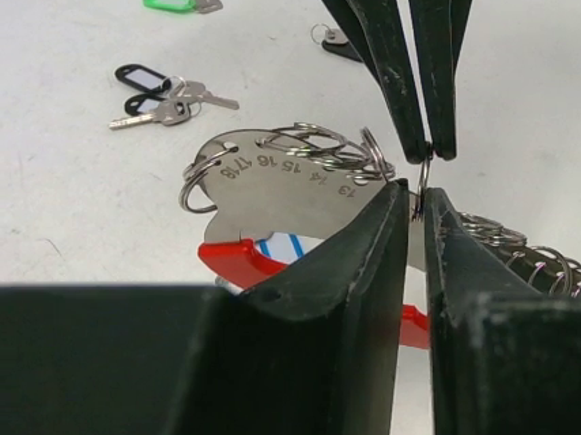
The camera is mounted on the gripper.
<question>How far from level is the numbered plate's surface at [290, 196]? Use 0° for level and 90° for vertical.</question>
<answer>86°</answer>
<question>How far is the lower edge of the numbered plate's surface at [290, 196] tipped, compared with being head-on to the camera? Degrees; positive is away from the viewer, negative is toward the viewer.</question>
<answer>49</answer>
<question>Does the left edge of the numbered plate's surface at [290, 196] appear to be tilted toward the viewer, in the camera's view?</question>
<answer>no</answer>
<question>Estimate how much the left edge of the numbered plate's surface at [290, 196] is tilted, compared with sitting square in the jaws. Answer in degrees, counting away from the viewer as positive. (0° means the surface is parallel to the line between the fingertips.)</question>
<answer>3</answer>
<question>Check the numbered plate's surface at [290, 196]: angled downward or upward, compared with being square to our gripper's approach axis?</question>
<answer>upward</answer>
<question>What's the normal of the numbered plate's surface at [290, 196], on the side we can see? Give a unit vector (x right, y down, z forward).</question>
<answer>(-0.25, 0.76, -0.60)</answer>
